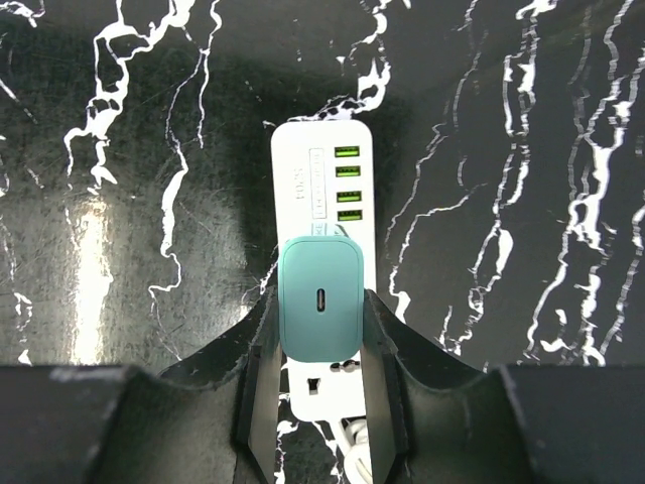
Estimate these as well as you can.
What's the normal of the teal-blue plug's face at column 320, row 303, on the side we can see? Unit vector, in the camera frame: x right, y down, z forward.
x=-0.01, y=0.14, z=-0.99
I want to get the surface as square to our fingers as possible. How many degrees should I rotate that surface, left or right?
0°
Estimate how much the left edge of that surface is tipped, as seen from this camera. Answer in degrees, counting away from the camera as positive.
1
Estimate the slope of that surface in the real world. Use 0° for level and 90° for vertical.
7°
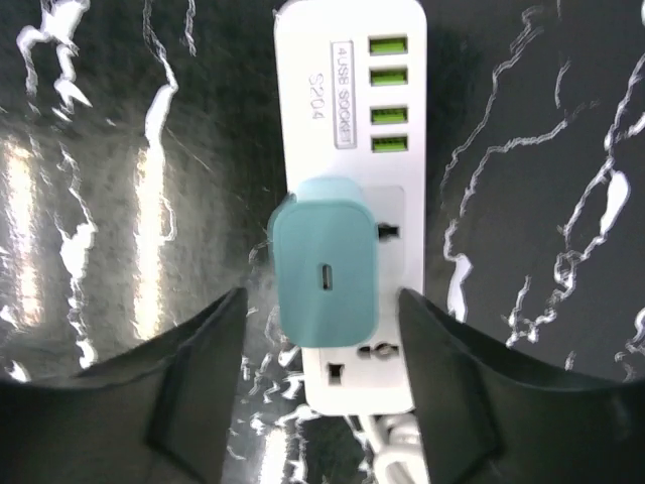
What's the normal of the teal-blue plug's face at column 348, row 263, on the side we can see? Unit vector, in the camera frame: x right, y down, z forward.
x=-0.04, y=0.27, z=-0.96
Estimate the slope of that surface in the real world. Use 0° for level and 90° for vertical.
1°
